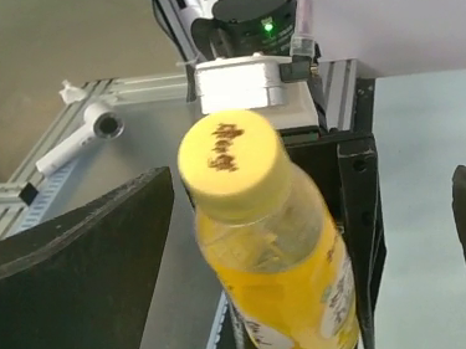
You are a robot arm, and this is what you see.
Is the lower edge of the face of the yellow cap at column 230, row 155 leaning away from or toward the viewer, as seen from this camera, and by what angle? Toward by 27°
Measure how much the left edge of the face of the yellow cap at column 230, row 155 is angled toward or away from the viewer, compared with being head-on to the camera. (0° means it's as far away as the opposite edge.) Away by 13°
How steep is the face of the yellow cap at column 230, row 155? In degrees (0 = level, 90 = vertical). 21°
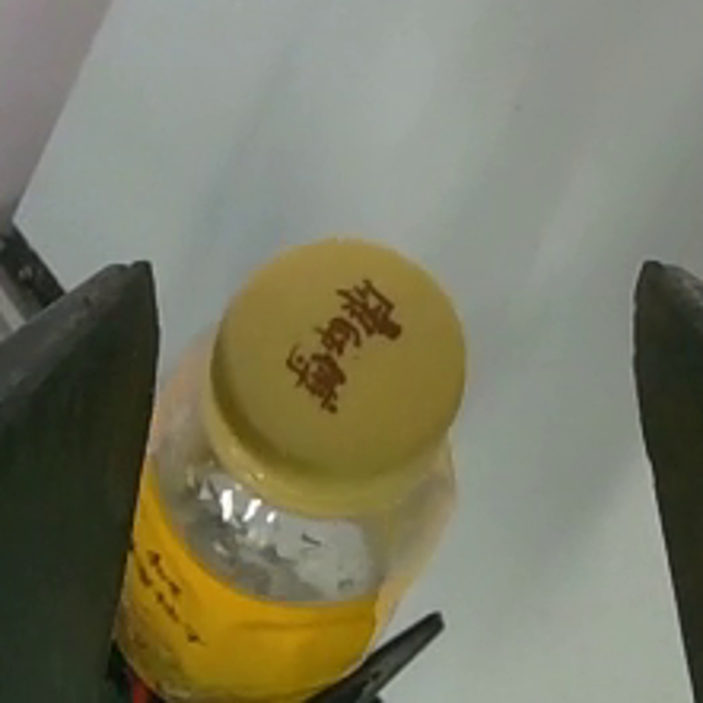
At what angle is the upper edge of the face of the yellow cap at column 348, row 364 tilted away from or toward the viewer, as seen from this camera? Away by 6°
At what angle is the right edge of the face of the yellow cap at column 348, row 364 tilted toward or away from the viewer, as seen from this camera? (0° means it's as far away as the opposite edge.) Away by 6°
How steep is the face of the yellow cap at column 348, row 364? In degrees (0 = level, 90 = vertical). 52°
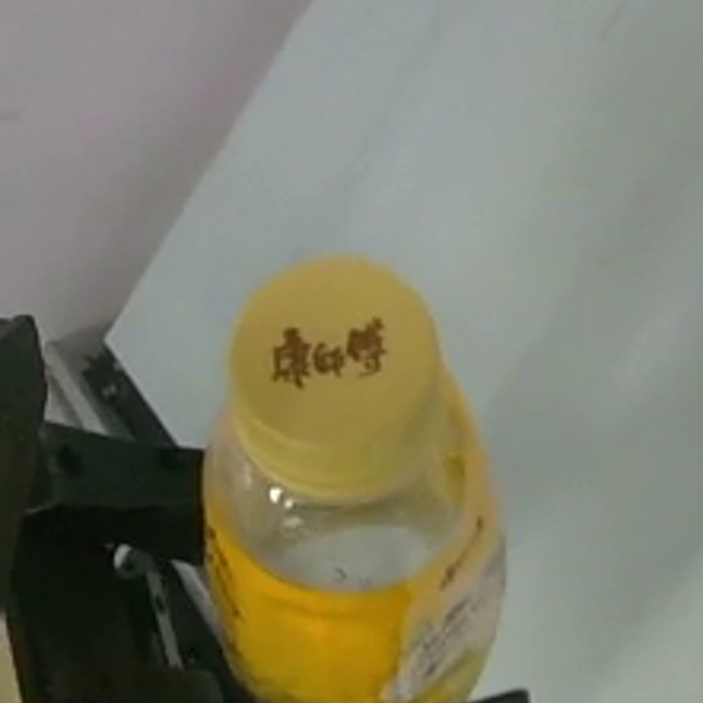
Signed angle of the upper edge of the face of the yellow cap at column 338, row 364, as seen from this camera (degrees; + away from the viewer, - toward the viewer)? 16
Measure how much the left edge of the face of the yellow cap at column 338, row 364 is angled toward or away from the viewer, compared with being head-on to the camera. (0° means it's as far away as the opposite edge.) Away by 5°
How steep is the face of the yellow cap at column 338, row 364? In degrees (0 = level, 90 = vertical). 41°
